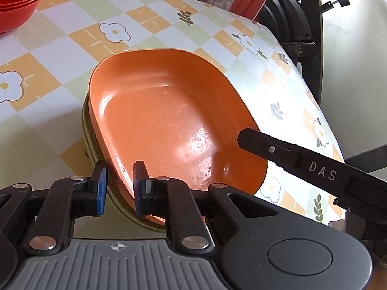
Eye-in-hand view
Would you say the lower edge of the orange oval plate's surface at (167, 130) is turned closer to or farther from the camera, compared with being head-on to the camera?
closer

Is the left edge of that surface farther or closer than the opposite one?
closer

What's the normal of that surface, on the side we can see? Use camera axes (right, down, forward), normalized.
[0.55, -0.36, -0.75]

